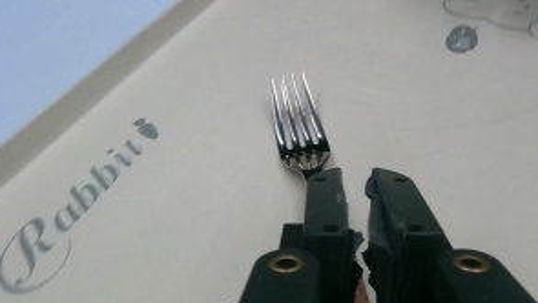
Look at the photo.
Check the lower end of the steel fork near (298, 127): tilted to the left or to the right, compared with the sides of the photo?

to the right

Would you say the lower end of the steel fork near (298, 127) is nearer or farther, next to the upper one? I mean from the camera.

nearer

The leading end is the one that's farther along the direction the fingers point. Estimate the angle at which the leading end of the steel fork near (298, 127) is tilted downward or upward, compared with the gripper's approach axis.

upward by 35°

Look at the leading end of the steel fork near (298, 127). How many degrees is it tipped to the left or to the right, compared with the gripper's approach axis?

to the left by 17°

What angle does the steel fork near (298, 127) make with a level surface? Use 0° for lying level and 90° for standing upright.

1°

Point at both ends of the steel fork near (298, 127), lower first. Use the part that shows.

(312, 176) and (282, 76)

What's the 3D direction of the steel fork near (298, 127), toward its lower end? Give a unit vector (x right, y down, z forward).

(0.14, 0.66, -0.74)

